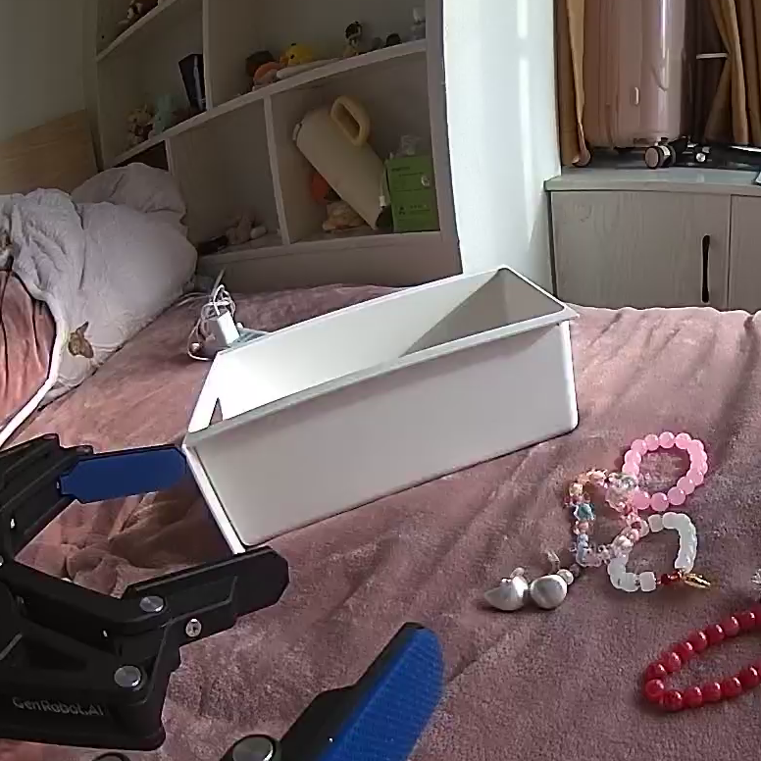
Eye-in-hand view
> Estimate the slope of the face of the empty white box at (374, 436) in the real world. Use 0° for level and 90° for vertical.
84 degrees
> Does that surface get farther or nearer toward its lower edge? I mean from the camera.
farther
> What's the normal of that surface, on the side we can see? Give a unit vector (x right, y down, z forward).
(0.13, 0.41, -0.90)
